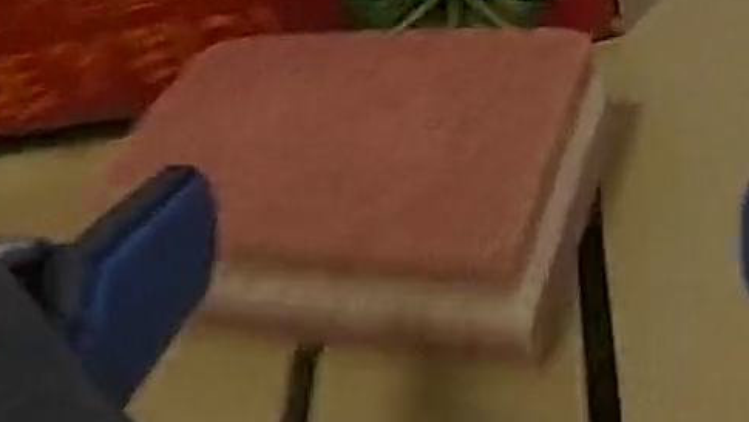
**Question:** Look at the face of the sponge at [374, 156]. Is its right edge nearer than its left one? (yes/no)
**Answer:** Yes.

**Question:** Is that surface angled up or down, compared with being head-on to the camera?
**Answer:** Up.

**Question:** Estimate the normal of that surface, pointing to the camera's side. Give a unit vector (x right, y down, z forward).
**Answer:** x=-0.26, y=-0.69, z=-0.68

